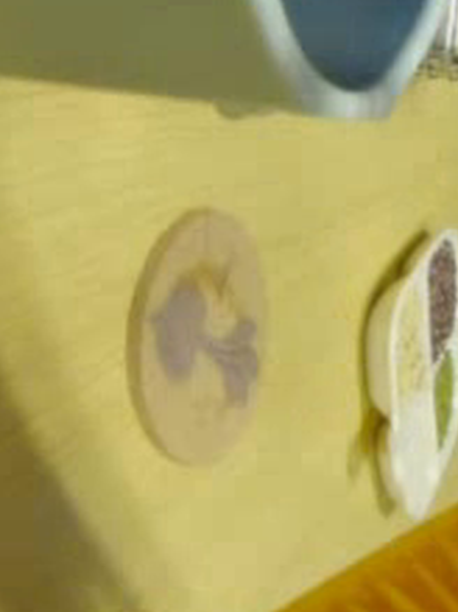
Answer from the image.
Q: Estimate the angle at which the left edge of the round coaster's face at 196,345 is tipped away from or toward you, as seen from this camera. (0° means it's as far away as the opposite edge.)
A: Toward me by 63°.
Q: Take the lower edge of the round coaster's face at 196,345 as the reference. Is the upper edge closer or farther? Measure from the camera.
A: Closer.
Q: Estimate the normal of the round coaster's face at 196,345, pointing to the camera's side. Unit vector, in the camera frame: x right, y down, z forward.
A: [0.90, 0.09, -0.42]
